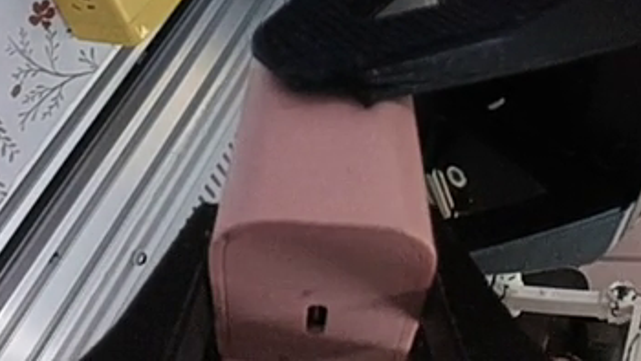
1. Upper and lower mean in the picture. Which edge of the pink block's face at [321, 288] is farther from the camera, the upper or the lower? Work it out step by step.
Normal (right, down, forward): [-0.03, 0.70, -0.71]
Result: lower
